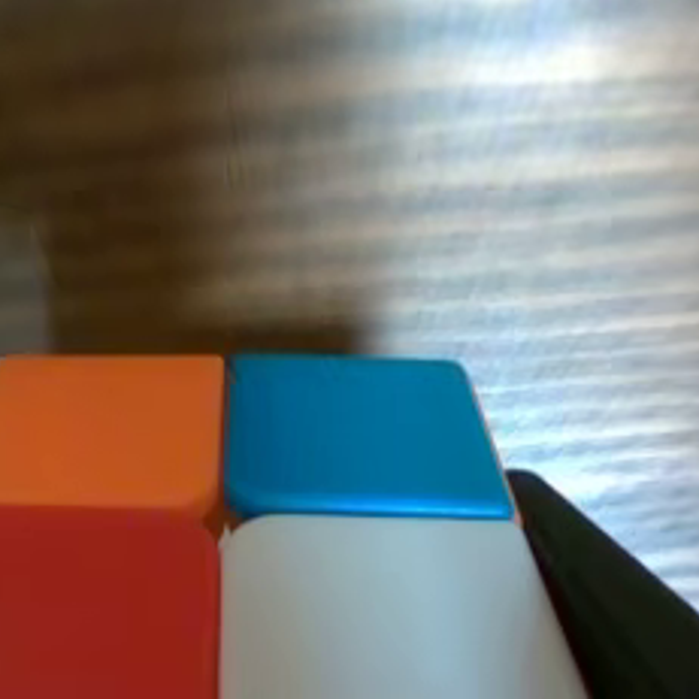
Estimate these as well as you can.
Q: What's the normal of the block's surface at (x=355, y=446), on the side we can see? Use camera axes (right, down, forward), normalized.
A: [0.08, -0.84, -0.54]
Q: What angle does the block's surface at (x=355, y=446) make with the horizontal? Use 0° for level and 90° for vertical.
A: 82 degrees.
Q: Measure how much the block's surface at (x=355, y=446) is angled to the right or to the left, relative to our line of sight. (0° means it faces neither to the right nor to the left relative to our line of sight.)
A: 9 degrees right.
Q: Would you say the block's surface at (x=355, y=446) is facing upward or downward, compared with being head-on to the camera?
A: Up.
